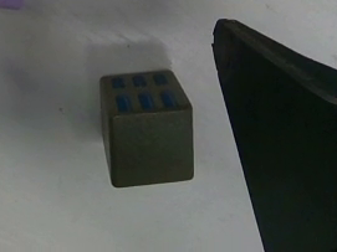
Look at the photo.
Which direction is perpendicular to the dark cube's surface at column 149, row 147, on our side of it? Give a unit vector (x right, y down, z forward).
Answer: [0.20, 0.51, -0.83]
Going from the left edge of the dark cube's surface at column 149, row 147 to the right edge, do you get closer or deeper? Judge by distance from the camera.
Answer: Deeper
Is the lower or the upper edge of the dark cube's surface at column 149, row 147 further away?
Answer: The lower edge
